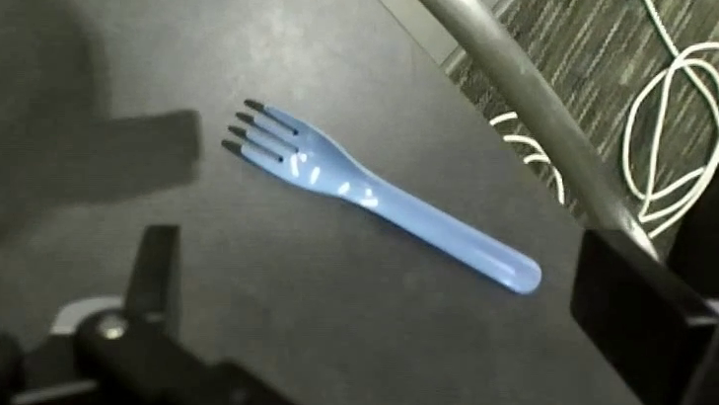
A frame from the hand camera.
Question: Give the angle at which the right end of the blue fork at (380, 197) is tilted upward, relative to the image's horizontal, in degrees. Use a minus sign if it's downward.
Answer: -29

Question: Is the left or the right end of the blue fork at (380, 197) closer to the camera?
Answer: left

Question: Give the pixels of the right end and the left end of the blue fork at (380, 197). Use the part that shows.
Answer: (538, 284) and (234, 118)

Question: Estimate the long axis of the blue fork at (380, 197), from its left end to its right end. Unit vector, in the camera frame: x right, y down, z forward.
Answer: [0.79, 0.43, 0.43]

